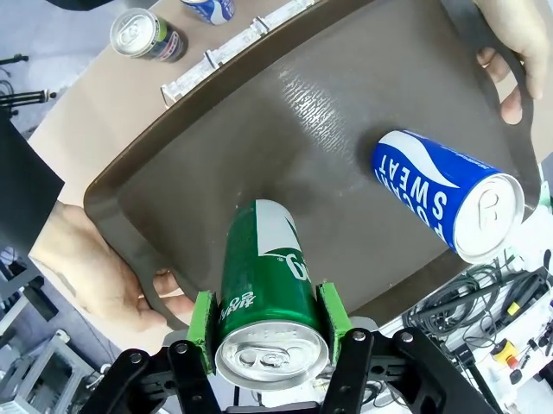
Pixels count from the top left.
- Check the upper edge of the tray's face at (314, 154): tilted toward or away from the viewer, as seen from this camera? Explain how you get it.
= Normal (right, down, forward): x=0.08, y=0.45, z=-0.89
Result: toward
